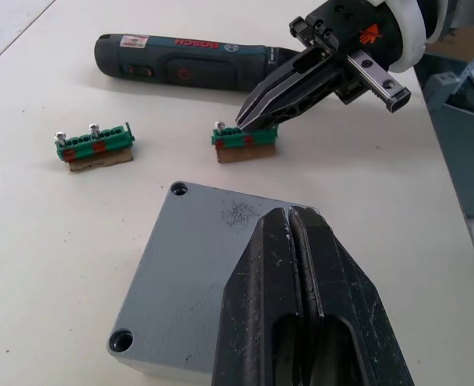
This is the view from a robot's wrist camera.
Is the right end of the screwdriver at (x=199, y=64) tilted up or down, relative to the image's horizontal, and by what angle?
6 deg down.
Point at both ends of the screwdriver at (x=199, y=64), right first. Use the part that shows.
(x=294, y=74) and (x=94, y=53)
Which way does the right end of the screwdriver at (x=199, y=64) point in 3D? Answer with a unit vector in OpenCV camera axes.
(1.00, 0.08, 0.00)
